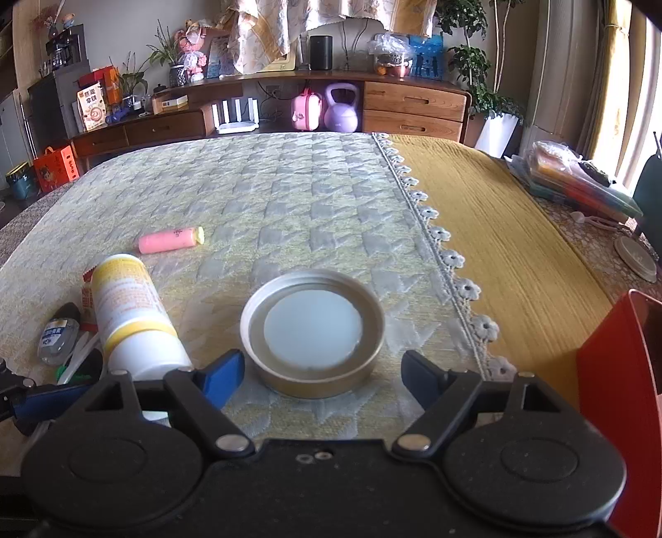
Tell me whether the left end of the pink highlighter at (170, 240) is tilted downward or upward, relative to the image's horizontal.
Downward
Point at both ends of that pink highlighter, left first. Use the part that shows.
(138, 246) and (203, 234)
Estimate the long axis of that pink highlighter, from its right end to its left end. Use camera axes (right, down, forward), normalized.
(-0.98, 0.12, -0.16)
